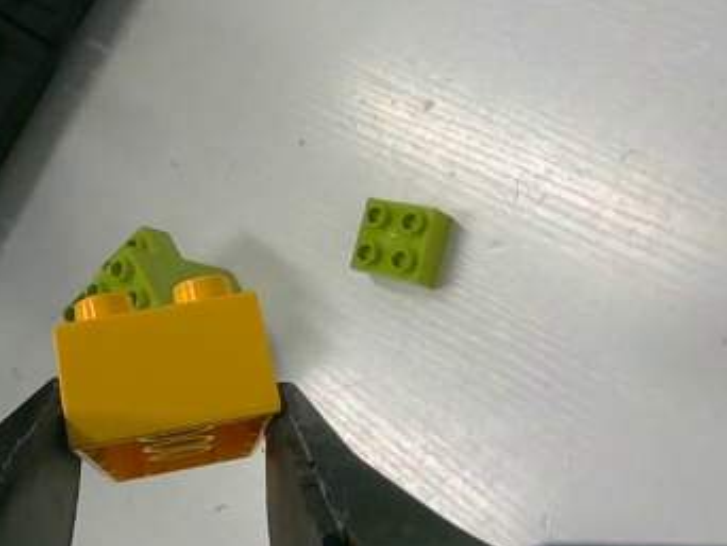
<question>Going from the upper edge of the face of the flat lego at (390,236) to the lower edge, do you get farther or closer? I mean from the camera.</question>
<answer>Closer.</answer>
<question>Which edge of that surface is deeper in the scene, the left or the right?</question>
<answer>The left edge.</answer>
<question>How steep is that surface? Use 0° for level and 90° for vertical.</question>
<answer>2 degrees.</answer>
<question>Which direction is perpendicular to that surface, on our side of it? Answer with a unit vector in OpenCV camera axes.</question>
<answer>[-0.41, -0.13, -0.90]</answer>
